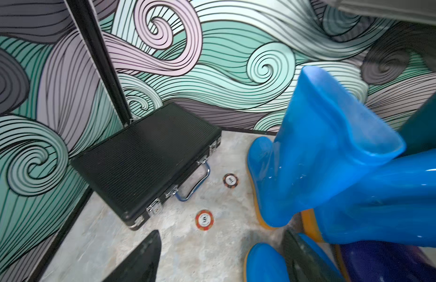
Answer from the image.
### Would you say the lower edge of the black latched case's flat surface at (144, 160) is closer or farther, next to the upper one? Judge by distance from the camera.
closer

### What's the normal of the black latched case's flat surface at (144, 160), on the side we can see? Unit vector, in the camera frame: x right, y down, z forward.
(0.07, -0.69, -0.72)

